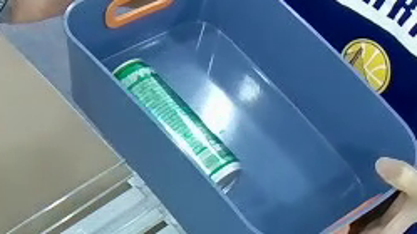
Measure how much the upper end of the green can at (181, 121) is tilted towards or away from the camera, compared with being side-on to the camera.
Away from the camera by 19 deg
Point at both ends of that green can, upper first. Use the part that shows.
(123, 62) and (237, 182)
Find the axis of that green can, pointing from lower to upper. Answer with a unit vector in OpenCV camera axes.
[-0.65, -0.69, 0.30]
